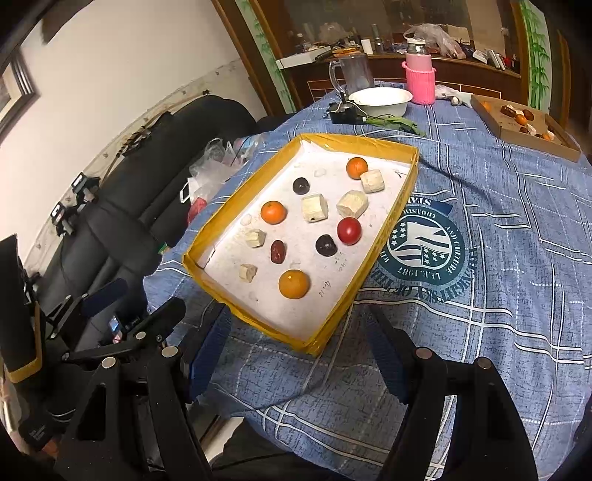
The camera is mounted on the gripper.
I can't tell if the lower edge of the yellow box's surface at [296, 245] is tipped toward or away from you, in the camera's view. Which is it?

Toward.

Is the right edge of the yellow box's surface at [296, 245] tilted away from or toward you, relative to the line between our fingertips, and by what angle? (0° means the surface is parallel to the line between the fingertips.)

18° toward.

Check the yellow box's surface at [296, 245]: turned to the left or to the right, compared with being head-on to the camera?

Left.

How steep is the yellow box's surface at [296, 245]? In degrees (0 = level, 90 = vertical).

1°.

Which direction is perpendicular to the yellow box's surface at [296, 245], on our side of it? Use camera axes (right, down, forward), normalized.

x=-0.30, y=-0.59, z=-0.75

